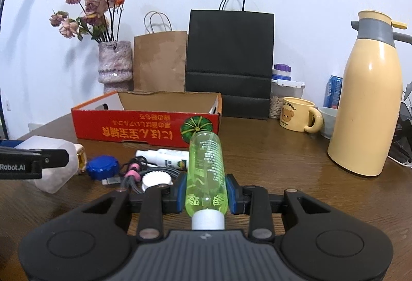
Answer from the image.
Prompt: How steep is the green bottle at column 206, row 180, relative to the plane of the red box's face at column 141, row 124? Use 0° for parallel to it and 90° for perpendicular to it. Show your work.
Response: Ends: lower column 206, row 230; upper column 206, row 131
Axis, upper to lower (right, down, forward): [0.00, 0.58, -0.82]
Other normal: [-0.07, 0.46, -0.89]
Result: 81°

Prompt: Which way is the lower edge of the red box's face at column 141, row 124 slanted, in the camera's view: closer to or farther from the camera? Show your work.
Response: Normal (right, down, forward): [-0.07, 0.46, -0.89]
Result: Farther from the camera

